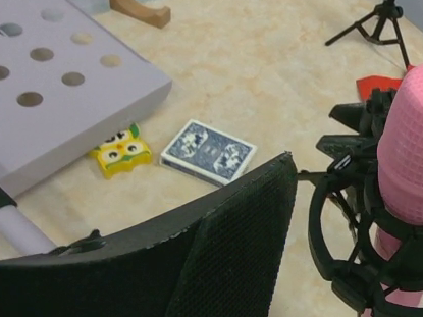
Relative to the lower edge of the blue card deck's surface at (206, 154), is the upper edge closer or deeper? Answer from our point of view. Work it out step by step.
Normal (right, down, forward): [0.04, -0.56, -0.83]
Result: deeper
